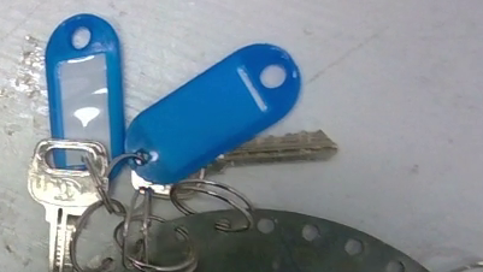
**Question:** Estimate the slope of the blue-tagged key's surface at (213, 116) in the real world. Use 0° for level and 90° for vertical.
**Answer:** 3 deg.

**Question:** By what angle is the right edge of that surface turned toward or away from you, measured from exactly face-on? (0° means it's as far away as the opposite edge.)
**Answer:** Away from me by 5 deg.

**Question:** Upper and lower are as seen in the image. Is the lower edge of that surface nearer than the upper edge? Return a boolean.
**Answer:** True

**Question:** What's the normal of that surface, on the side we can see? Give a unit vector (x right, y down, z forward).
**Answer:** x=0.14, y=-0.10, z=-0.99

